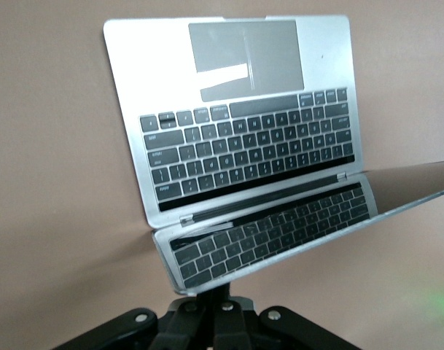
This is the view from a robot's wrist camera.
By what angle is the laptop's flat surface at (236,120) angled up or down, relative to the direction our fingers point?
2° down
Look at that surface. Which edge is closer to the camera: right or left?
left
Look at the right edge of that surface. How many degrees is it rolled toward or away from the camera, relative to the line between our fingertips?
21° away
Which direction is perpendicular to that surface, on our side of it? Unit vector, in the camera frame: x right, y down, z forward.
[0.32, 0.09, -0.94]
